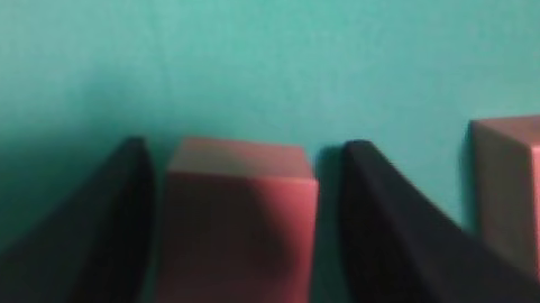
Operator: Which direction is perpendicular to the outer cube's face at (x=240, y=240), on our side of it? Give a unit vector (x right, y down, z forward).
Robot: [0.03, 0.25, -0.97]
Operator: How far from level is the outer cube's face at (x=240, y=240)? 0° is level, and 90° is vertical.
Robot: 1 degree
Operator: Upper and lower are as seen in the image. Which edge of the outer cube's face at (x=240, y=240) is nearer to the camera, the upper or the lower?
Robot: the upper edge
